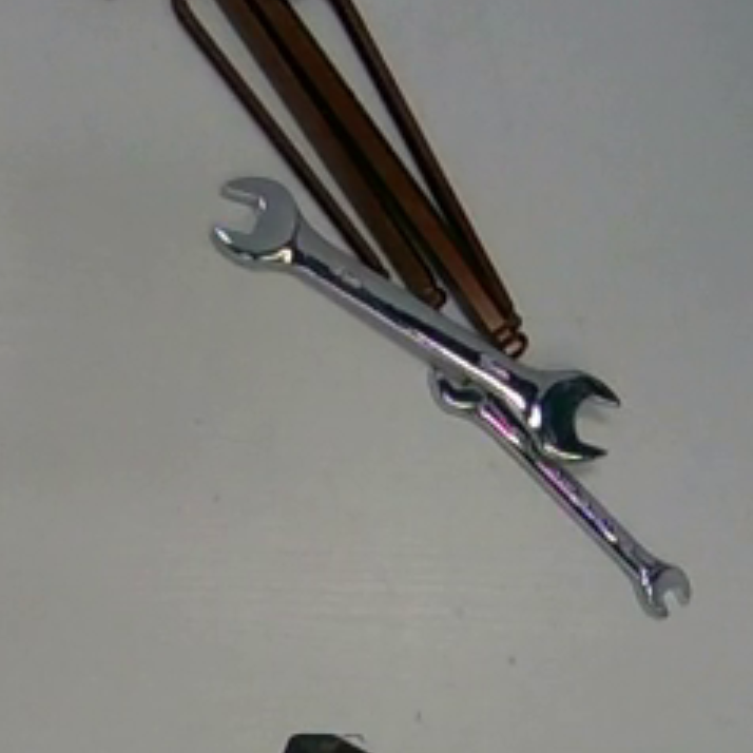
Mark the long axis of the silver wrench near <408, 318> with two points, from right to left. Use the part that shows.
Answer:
<608, 446> and <216, 198>
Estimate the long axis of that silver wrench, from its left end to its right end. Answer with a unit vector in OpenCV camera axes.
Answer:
[0.81, 0.53, 0.26]
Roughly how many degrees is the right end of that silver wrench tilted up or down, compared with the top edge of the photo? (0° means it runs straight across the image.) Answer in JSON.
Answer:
{"direction": "down", "degrees": 32}
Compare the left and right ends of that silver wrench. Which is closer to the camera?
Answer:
left
